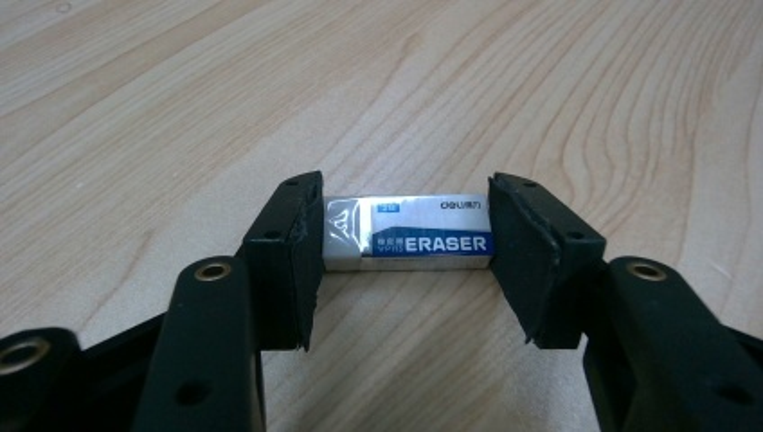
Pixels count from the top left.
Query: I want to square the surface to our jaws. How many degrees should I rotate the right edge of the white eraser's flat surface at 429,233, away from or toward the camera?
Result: Turn it 3 deg toward the camera
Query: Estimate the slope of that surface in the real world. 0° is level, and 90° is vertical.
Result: 3 deg
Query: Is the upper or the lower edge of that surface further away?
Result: Upper
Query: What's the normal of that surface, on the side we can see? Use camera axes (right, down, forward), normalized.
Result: (0.05, -0.43, -0.90)
